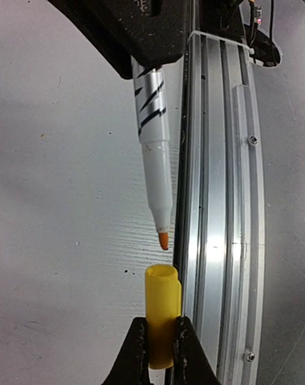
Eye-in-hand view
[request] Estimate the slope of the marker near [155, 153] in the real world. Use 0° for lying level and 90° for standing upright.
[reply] 23°
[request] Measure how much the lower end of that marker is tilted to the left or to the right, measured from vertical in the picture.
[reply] right by 6°
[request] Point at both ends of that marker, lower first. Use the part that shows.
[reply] [165, 249] and [146, 56]
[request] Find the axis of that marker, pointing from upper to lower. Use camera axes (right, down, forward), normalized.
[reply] (0.10, 0.98, 0.17)
